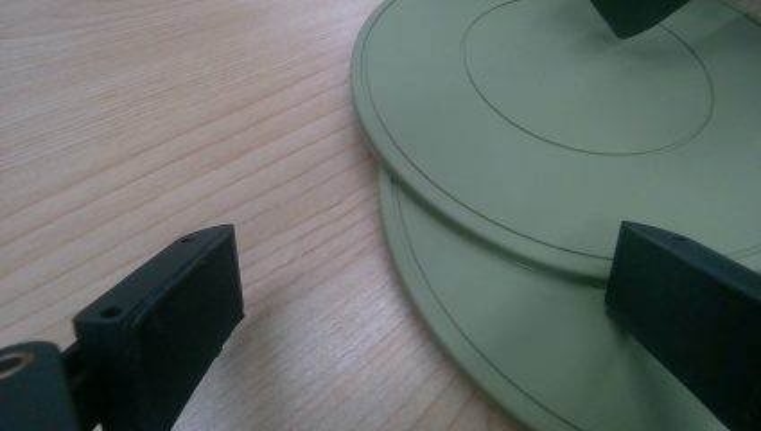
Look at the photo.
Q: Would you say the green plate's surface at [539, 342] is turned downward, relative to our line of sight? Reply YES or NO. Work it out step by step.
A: Normal (right, down, forward): [0.00, -0.48, -0.88]
Result: NO
